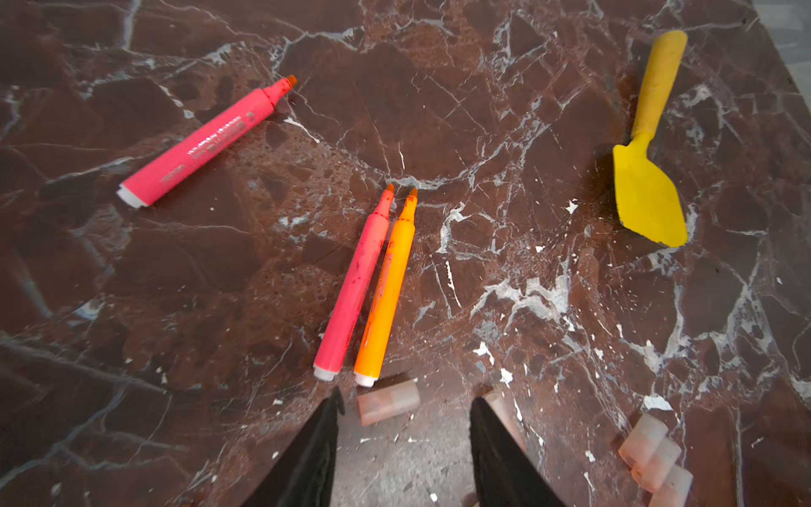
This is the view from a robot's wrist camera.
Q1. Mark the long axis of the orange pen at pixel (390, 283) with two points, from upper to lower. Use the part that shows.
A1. (415, 188) and (363, 386)

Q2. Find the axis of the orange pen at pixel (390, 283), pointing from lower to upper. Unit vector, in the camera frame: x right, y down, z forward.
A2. x=0.25, y=-0.92, z=0.29

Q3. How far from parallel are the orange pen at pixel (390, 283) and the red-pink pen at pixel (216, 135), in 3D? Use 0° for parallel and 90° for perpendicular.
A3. 26 degrees

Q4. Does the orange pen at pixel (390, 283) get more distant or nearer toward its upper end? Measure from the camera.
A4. more distant

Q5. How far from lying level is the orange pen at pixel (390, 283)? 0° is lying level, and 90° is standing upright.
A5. 2 degrees

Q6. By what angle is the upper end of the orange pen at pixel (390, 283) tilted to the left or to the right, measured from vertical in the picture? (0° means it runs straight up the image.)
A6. 15 degrees right

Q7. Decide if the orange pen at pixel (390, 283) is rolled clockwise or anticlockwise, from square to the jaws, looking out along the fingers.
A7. clockwise

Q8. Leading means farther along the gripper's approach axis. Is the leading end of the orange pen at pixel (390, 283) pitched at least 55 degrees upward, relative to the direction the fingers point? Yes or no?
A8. no

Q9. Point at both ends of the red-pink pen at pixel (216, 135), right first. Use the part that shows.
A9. (295, 77) and (125, 202)

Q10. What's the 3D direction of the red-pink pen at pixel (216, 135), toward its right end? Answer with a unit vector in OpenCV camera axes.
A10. x=0.64, y=-0.70, z=0.31

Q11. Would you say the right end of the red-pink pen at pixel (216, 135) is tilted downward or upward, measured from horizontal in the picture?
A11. up

